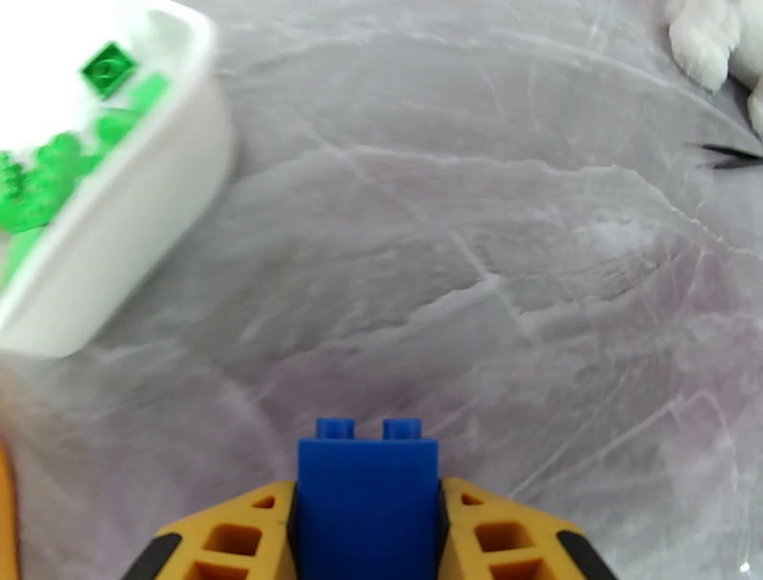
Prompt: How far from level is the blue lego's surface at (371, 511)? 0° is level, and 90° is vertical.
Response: 5°.

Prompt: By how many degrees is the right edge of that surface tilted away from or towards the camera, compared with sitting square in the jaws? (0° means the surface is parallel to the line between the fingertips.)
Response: Towards the camera by 1°.

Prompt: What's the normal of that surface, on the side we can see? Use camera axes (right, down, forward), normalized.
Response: x=0.01, y=-0.36, z=-0.93

